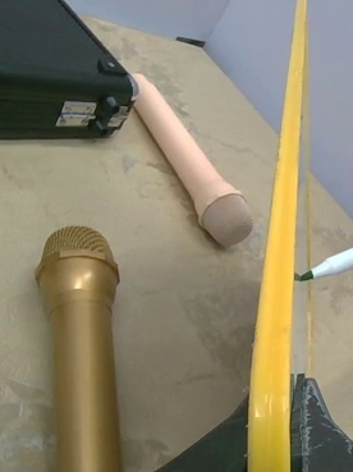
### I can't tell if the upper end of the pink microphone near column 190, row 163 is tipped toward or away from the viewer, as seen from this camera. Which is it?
away

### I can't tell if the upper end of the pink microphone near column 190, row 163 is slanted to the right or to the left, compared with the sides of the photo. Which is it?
left

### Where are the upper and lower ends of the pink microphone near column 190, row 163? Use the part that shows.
column 131, row 76 and column 242, row 240

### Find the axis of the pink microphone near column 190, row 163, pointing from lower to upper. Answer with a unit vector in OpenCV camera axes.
x=-0.40, y=-0.68, z=0.61

